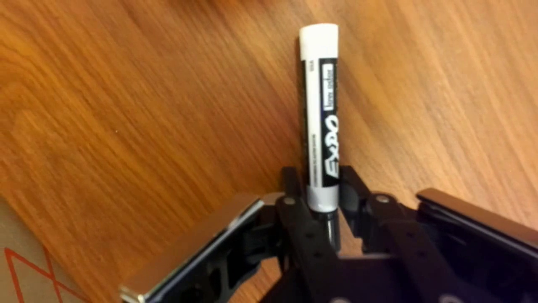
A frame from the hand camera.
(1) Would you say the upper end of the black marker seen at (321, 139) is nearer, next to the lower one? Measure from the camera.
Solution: Yes
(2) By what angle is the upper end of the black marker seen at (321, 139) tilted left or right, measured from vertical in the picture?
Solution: Left by 2 degrees
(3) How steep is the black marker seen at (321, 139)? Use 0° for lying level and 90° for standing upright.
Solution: 1 degree
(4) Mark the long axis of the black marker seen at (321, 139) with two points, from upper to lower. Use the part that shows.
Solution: (317, 23) and (325, 252)
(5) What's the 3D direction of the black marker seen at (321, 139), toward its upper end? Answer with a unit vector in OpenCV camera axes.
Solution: [-0.07, -0.98, -0.19]
